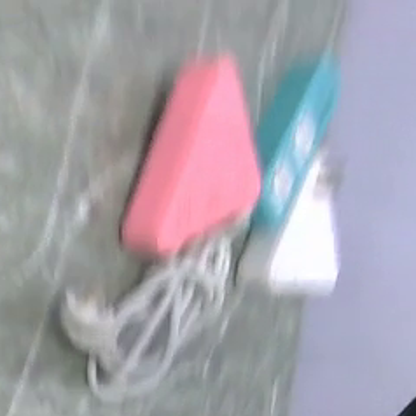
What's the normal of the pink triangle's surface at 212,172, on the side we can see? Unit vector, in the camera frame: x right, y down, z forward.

(0.87, 0.14, -0.47)

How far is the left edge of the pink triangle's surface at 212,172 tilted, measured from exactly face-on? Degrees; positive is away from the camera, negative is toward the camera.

-62

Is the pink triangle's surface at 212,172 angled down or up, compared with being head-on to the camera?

down

